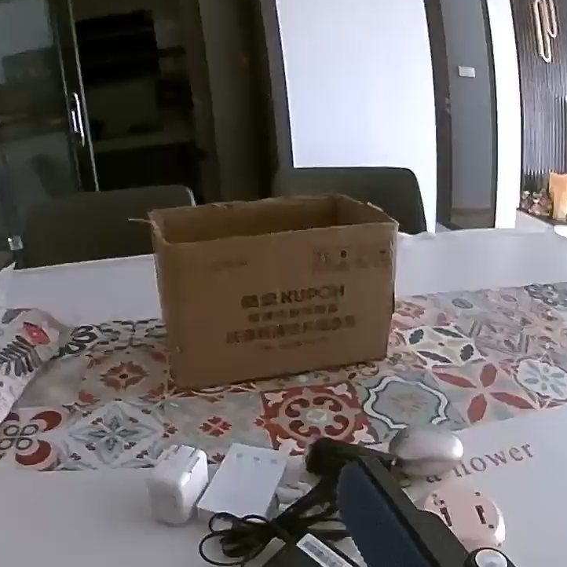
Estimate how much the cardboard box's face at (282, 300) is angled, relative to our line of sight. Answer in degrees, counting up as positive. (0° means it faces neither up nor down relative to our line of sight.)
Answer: -25
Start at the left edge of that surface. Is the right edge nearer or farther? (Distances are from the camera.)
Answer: farther
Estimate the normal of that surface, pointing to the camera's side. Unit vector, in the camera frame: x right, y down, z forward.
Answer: [0.29, 0.37, -0.88]
